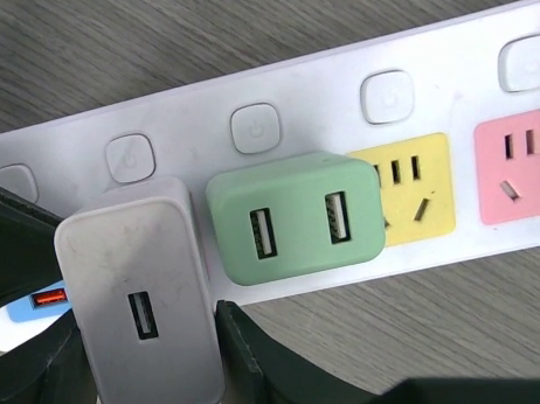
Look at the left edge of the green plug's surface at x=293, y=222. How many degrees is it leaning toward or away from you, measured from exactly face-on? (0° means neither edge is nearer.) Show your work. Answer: Normal (right, down, forward): [0.09, 0.15, -0.98]
Result: 8 degrees toward
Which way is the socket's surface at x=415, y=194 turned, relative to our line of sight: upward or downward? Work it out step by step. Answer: Normal (right, down, forward): [0.13, 0.14, -0.98]
Result: down
